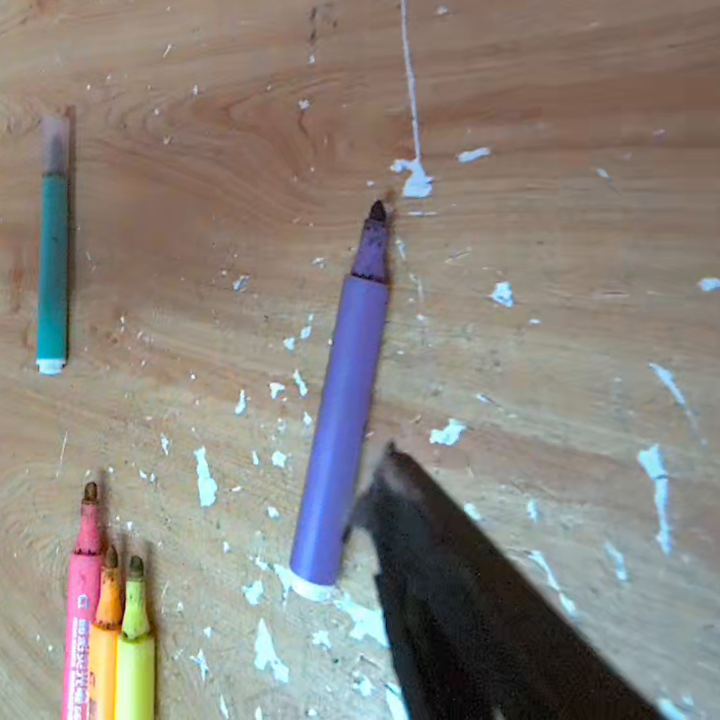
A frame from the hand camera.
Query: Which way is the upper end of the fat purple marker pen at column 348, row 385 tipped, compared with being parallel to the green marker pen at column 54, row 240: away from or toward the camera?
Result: toward
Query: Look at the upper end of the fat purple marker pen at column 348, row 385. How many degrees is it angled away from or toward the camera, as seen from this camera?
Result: toward by 8°
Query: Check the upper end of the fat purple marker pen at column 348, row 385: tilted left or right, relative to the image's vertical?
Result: right
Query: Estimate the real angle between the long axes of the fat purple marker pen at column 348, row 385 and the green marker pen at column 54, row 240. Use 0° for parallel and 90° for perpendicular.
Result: 22°
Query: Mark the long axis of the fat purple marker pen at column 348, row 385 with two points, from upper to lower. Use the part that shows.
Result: column 382, row 202 and column 309, row 595
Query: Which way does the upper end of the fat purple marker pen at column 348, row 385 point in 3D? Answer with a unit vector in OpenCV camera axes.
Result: (0.24, -0.97, -0.10)
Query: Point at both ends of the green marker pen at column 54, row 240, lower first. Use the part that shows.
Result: column 51, row 374 and column 57, row 113
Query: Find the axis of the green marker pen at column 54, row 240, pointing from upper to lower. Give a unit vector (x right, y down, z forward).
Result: (0.10, 0.99, -0.08)
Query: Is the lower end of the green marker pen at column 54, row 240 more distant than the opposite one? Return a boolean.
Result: false
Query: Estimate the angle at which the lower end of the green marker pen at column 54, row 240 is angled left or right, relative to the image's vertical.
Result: left by 1°
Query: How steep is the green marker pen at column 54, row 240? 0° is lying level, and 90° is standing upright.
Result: 1°
